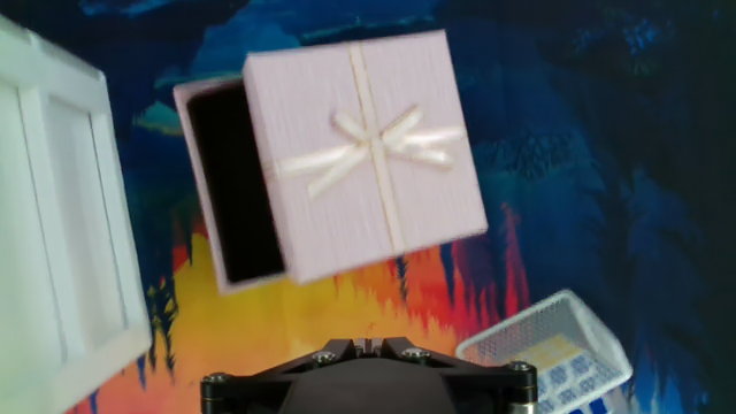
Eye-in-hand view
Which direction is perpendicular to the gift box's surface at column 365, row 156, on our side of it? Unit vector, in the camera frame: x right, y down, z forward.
[0.32, -0.06, -0.95]
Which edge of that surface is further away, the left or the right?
Right.
